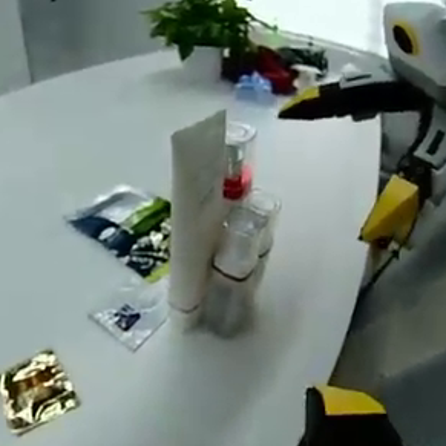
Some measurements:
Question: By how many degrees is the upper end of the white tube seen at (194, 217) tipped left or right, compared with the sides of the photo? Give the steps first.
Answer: Ends: upper (200, 108); lower (181, 326)
Result: Right by 5°

